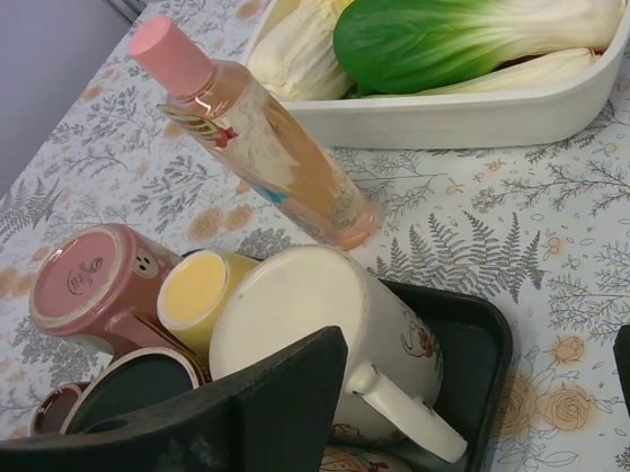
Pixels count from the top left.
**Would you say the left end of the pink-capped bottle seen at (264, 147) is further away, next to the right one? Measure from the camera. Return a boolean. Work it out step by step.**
Ends: left (137, 27); right (363, 240)
Axis, right to left (right, down, forward): (-0.63, -0.56, -0.53)
Result: False

